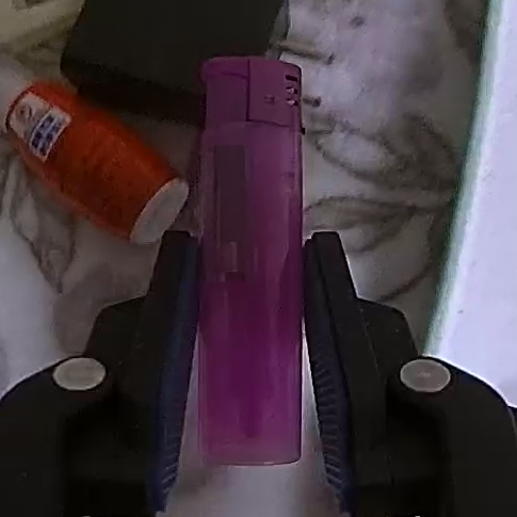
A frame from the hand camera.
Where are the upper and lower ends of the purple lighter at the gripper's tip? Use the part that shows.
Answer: (246, 56) and (250, 465)
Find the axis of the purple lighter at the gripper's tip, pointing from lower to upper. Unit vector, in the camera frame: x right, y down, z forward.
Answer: (-0.01, -1.00, -0.03)
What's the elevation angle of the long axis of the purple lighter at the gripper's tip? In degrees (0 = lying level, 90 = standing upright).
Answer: 8°.
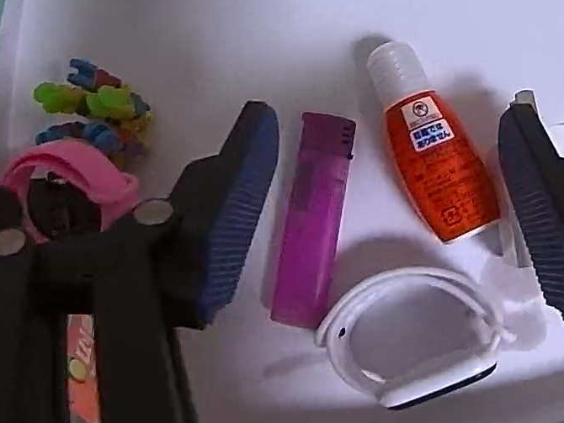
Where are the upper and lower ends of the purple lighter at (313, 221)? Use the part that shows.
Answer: (330, 114) and (298, 327)
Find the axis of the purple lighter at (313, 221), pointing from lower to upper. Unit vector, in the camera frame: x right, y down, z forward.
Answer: (0.17, -0.99, -0.04)
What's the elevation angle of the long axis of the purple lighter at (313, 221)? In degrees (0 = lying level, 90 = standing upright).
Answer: 3°.
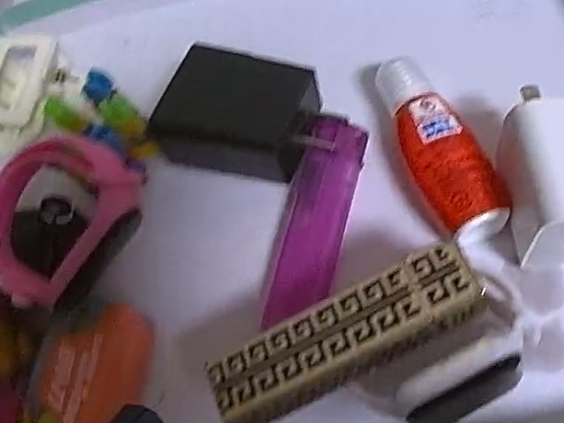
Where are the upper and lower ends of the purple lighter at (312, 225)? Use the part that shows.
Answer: (346, 118) and (280, 334)
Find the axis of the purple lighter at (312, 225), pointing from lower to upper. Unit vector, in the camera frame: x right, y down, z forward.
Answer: (0.30, -0.91, 0.29)
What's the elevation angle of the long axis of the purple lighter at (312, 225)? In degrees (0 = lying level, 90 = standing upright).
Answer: 4°.
